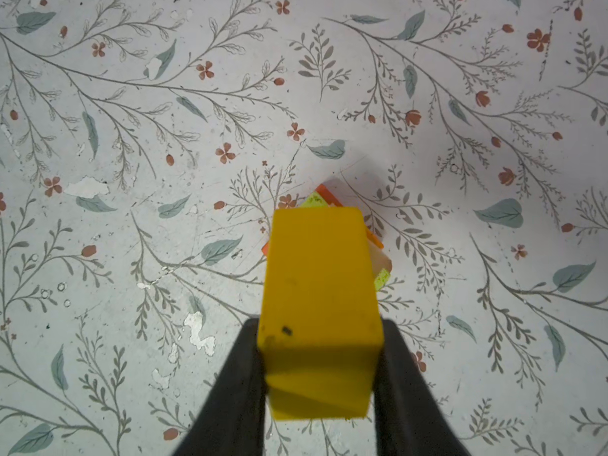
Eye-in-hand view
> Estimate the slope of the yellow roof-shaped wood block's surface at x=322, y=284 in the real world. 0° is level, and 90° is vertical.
48°
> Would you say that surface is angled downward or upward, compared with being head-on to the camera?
Up
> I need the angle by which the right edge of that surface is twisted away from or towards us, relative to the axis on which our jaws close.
2° towards
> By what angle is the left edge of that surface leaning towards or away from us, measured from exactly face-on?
1° away
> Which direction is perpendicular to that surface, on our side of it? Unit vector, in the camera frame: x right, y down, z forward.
x=-0.06, y=-0.67, z=-0.74
